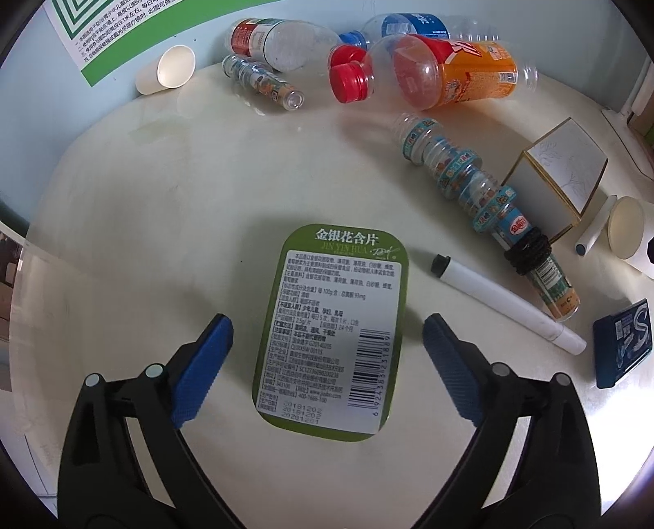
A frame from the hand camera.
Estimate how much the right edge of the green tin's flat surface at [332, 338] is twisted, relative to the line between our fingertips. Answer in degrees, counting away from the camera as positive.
-8
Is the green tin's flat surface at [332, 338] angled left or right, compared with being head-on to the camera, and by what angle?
6° left
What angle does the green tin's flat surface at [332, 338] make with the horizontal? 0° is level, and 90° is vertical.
1°
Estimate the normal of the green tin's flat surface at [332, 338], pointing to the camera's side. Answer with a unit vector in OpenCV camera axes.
(-0.13, -0.35, -0.93)
